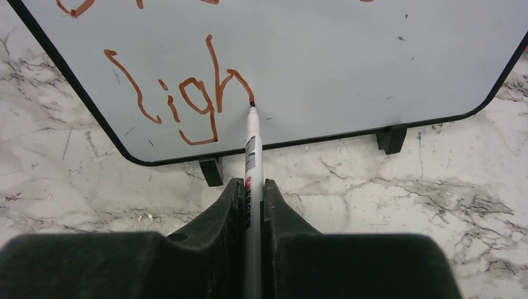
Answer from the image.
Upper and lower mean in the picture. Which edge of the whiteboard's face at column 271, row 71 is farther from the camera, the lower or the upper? the lower edge
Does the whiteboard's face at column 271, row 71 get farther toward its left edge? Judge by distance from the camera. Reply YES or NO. NO
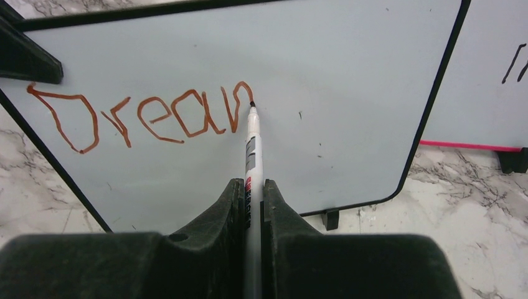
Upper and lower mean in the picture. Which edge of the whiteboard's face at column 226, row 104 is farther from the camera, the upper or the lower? the lower edge
